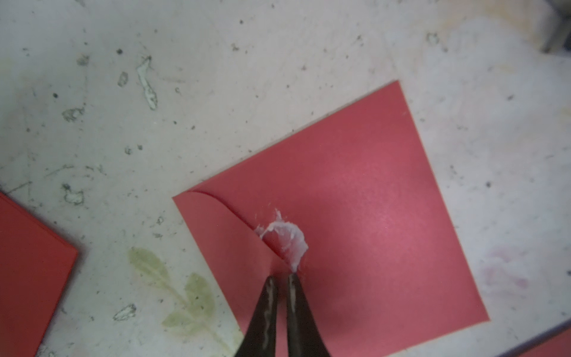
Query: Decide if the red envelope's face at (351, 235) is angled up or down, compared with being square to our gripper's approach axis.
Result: up
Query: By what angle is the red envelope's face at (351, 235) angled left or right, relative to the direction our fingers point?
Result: left by 4 deg
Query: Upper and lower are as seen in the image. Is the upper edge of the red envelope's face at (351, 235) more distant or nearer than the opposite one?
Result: nearer
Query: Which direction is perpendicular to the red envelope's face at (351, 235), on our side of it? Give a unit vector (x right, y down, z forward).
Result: [-0.05, 0.14, -0.99]
